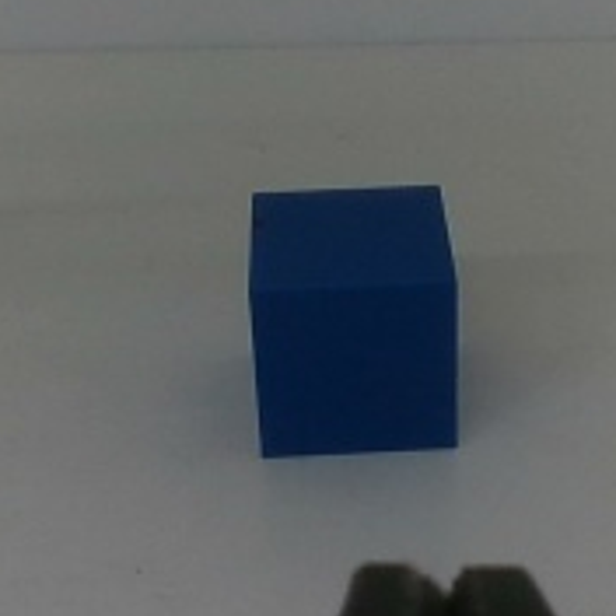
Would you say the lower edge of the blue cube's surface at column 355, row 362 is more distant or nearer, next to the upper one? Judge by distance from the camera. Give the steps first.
Normal (right, down, forward): (0.02, 0.56, -0.83)
Result: More distant
